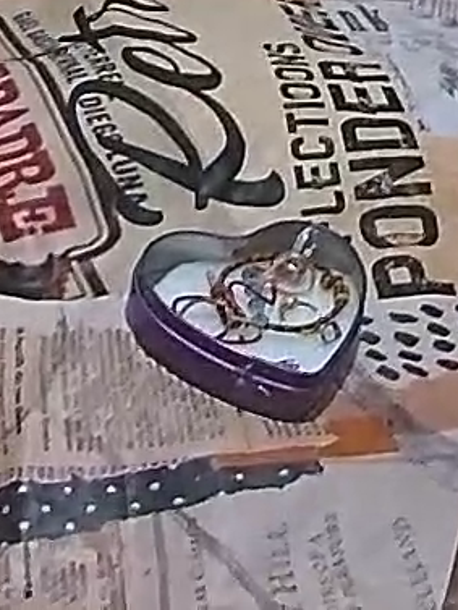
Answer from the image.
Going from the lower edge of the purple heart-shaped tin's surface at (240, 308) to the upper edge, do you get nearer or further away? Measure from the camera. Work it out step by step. Normal (right, down, forward): [0.19, -0.56, -0.81]
Result: further away
